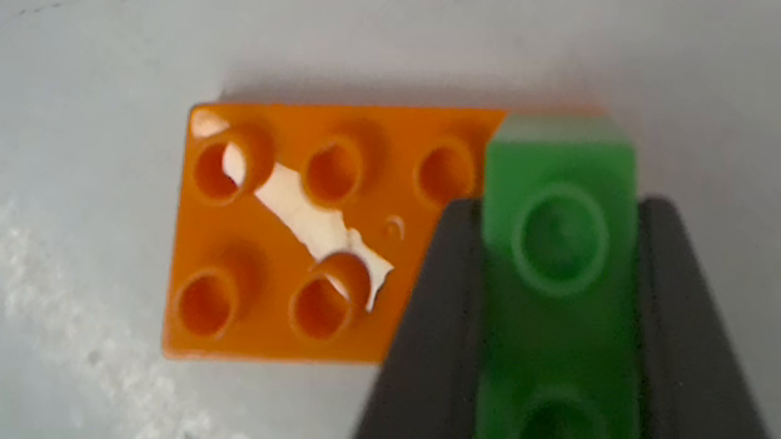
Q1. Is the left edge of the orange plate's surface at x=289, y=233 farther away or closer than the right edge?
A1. farther away

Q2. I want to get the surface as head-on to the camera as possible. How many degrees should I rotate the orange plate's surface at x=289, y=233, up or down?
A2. turn it up by 9 degrees

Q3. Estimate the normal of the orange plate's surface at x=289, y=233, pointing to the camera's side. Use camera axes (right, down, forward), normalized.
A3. [-0.20, 0.15, -0.97]

